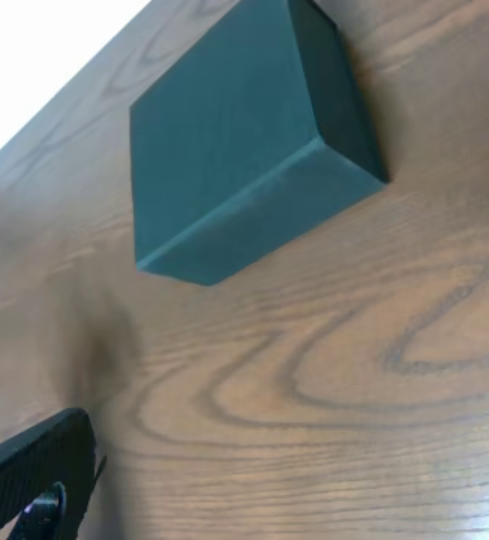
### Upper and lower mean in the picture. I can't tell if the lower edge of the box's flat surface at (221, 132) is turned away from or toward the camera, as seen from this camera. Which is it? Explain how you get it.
Normal (right, down, forward): (-0.72, -0.20, -0.66)
Result: toward

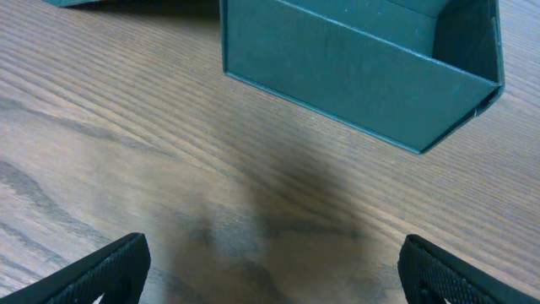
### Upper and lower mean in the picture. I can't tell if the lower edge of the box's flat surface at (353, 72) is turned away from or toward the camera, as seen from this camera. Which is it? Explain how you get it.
Normal (right, down, forward): (-0.37, 0.81, -0.45)
Result: away

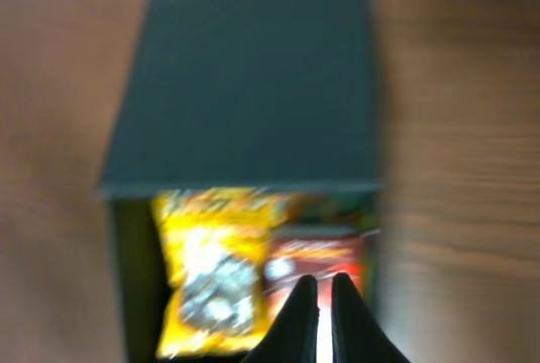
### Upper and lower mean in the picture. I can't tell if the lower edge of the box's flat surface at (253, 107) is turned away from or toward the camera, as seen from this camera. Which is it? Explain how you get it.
Normal (right, down, forward): (-0.27, -0.32, -0.91)
Result: toward

